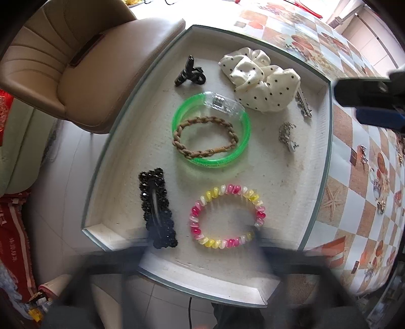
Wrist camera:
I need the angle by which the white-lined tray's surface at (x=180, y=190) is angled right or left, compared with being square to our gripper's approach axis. Left by 1 degree.
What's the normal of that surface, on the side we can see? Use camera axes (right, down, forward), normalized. [-0.02, -0.14, -0.99]
